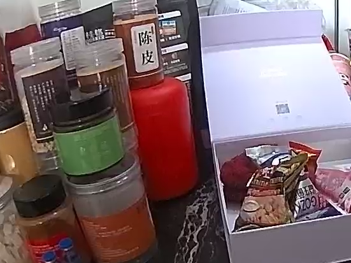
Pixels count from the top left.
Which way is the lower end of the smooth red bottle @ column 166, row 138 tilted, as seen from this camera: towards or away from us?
away
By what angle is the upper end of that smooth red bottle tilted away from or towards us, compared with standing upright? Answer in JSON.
{"direction": "away", "degrees": 3}
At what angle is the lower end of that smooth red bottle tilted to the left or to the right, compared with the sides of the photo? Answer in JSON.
{"direction": "right", "degrees": 7}
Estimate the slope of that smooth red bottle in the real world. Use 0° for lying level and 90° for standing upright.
86°
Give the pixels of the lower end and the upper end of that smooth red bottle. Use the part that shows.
column 175, row 198 and column 160, row 77
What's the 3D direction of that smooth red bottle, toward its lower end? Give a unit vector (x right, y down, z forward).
[0.12, 0.95, 0.28]
